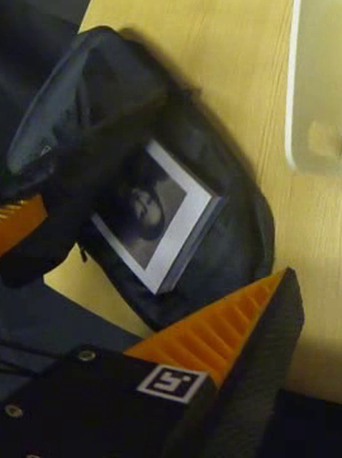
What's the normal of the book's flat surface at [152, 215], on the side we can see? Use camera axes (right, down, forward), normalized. [-0.69, 0.11, -0.71]
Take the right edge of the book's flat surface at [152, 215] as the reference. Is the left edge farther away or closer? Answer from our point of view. farther away
